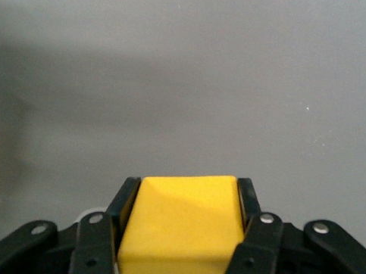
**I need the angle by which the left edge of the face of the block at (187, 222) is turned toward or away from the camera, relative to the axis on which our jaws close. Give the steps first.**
Normal (right, down, forward): [-0.06, -0.87, -0.49]
Line between the fingertips: [1.00, -0.01, -0.06]
Result: away from the camera by 1°

